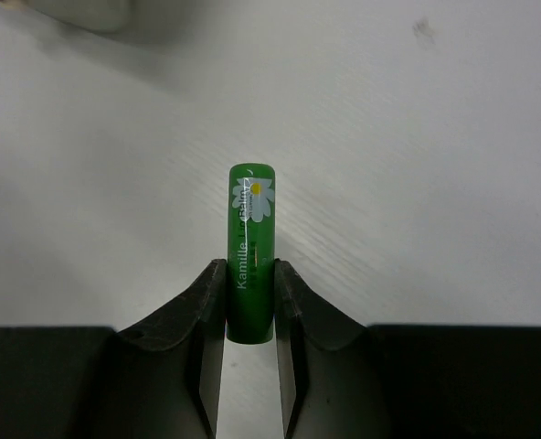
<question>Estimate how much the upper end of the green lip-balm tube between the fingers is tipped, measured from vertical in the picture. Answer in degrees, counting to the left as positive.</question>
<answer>-1</answer>
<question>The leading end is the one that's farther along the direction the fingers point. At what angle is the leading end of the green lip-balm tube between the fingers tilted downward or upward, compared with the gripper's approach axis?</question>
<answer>39° up.</answer>
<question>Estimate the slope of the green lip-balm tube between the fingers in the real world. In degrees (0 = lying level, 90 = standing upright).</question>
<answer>8°.</answer>
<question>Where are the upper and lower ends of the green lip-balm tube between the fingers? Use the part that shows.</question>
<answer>x=251, y=163 and x=248, y=344</answer>
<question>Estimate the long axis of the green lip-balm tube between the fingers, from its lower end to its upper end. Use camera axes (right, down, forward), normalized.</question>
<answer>[0.01, -1.00, 0.03]</answer>
